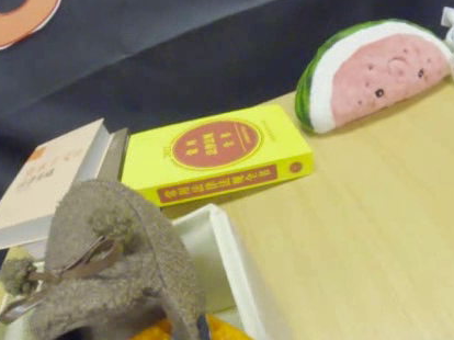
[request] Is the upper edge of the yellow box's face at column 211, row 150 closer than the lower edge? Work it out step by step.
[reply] Normal (right, down, forward): x=-0.17, y=-0.75, z=-0.64
Result: No
